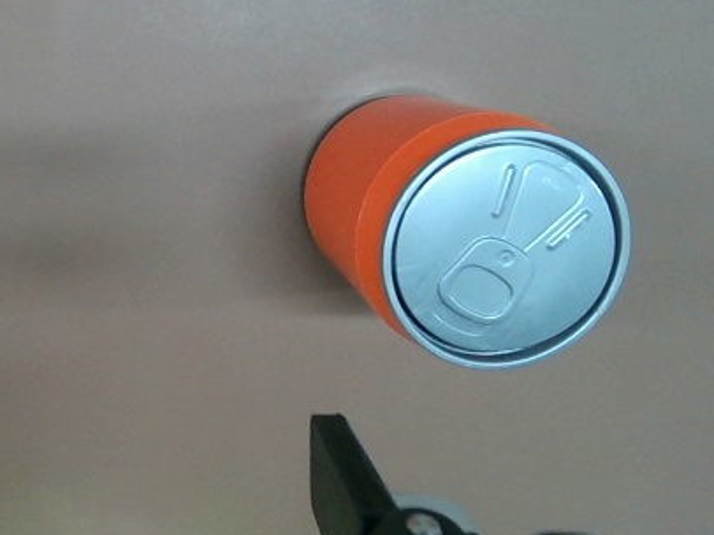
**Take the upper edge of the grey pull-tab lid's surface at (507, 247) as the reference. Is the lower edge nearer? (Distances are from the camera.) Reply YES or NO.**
NO

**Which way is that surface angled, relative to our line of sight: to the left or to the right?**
to the right

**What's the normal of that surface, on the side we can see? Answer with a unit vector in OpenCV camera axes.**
[0.26, 0.30, -0.92]

